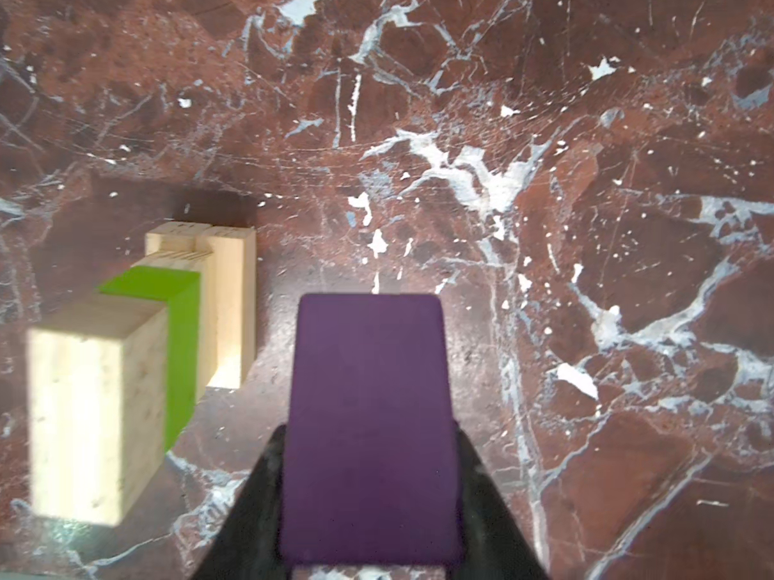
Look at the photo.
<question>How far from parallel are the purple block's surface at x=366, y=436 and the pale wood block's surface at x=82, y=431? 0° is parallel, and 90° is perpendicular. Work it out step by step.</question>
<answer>Normal (right, down, forward): [0.07, -0.44, -0.89]
Other normal: [0.01, 0.34, -0.94]
Result: 46 deg</answer>
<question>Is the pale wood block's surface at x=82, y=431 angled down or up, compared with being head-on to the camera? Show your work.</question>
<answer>Normal (right, down, forward): [0.01, 0.34, -0.94]
Result: down</answer>
